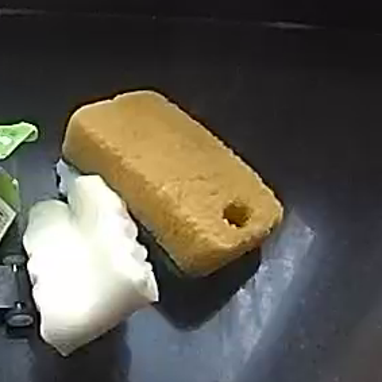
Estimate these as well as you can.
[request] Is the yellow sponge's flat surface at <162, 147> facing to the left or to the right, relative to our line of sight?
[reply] right
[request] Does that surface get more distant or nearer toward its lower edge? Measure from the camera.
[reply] nearer
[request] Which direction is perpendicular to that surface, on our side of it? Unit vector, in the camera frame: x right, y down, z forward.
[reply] x=0.37, y=-0.69, z=-0.63
